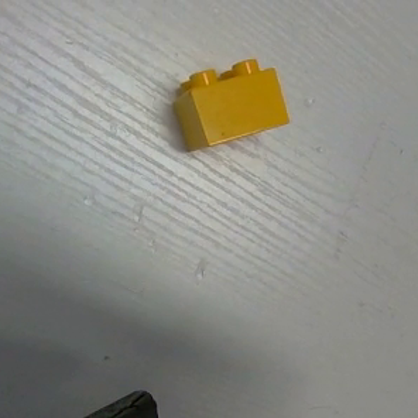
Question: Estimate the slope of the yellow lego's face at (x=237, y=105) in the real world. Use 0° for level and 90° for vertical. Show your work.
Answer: Normal (right, down, forward): [0.24, 0.01, -0.97]
Up: [0.24, 0.02, -0.97]
Result: 1 degree

